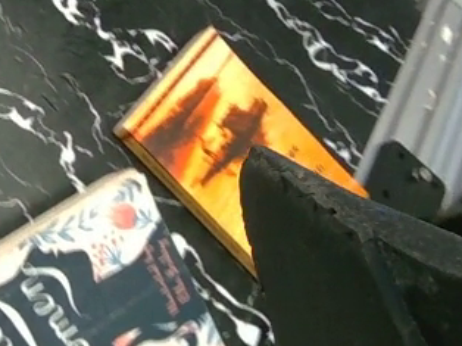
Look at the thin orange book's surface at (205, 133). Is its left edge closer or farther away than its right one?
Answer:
closer
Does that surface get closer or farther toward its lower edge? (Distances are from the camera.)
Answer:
closer
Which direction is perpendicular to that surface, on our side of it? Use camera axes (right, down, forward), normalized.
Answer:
(0.57, -0.13, -0.81)
